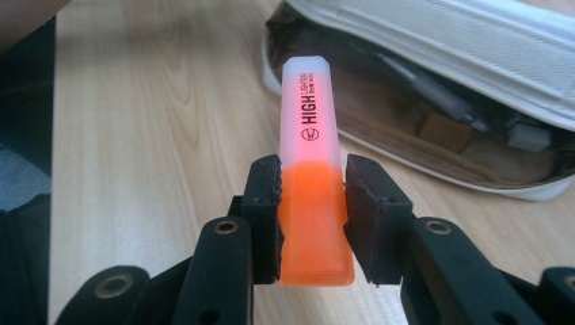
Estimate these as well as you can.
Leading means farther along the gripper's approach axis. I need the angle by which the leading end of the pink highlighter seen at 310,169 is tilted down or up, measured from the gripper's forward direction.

up by 32 degrees

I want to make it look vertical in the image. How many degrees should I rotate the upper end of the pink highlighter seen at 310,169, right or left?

turn it right by 2 degrees

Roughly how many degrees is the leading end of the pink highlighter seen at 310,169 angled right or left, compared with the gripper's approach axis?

right by 2 degrees

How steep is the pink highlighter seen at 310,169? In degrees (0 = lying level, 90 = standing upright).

12 degrees

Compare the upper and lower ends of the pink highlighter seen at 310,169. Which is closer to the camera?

the lower end

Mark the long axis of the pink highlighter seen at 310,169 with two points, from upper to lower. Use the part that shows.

306,56 and 314,285

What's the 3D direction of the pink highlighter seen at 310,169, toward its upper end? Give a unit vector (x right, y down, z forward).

x=0.02, y=-0.76, z=0.65

